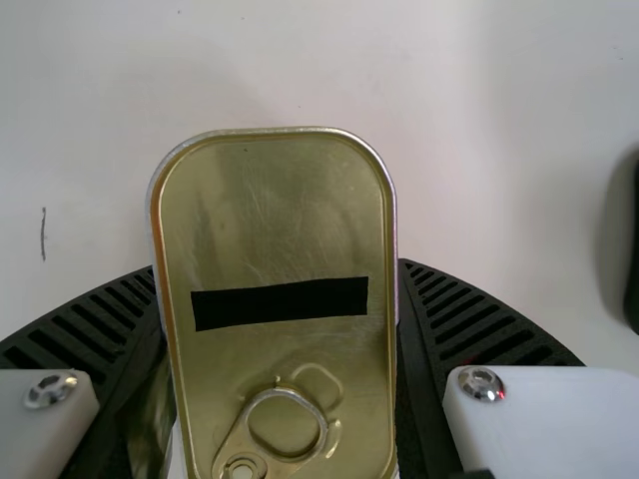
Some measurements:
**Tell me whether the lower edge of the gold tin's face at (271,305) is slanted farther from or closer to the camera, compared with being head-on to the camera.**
farther

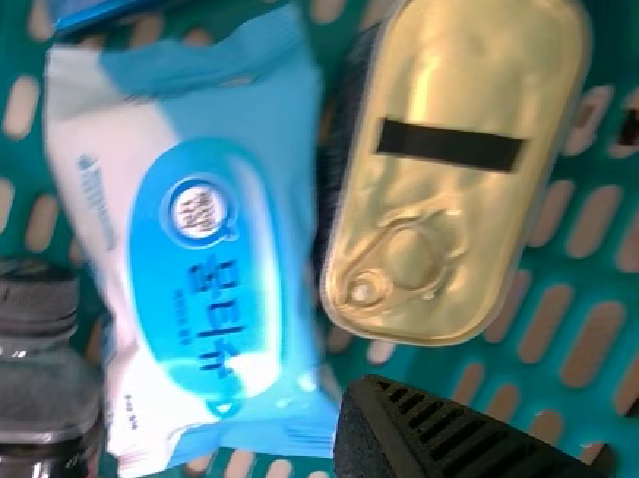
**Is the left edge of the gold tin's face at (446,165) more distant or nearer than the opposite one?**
nearer

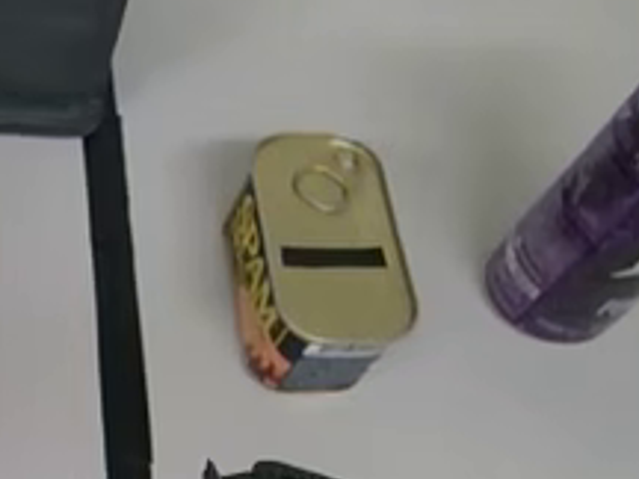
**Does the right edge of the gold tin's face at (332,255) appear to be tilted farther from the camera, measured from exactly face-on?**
yes

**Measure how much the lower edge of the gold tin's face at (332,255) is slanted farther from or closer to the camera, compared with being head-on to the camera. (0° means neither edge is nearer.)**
closer by 34 degrees

